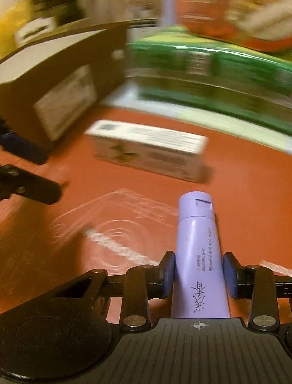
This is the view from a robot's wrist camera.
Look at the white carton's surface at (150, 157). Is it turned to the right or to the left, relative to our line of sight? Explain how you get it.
Normal (right, down, forward): (-0.43, 0.71, -0.56)
Result: left
